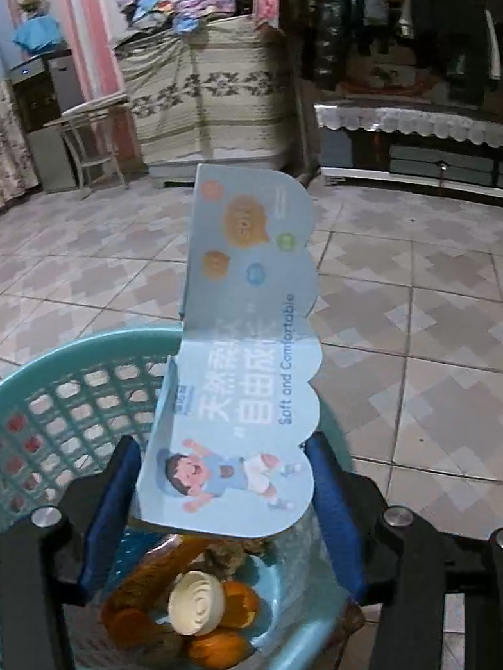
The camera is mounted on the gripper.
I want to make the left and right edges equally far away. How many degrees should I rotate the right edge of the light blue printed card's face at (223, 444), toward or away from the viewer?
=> turn it 4° toward the viewer
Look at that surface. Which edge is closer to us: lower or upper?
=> the lower edge
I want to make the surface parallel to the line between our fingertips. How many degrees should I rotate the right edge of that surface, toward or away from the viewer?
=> turn it 3° toward the viewer
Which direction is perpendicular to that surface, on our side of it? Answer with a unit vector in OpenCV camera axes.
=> (0.10, -0.76, -0.64)
